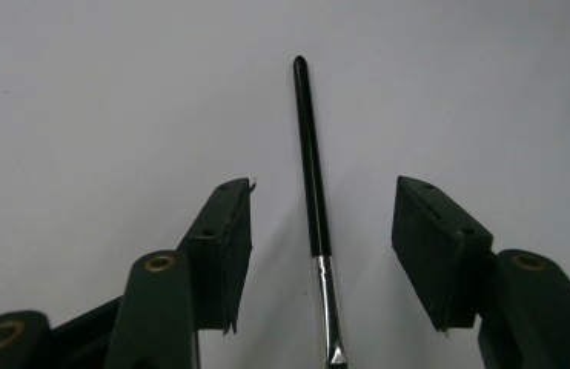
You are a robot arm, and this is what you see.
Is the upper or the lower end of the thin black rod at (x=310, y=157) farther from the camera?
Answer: The upper end
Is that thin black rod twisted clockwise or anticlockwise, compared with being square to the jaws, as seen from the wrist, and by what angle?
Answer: Anticlockwise by 5°
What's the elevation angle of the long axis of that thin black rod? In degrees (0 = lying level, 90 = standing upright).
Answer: 1°
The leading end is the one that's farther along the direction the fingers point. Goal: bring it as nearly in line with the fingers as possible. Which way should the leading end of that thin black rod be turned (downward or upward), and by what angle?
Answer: Turn it downward by 46°
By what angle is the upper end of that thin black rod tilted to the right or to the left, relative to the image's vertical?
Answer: To the left by 6°
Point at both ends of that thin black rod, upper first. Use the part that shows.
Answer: (x=299, y=56) and (x=321, y=255)
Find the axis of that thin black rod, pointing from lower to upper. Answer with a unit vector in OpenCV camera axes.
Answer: [-0.06, -0.90, 0.44]
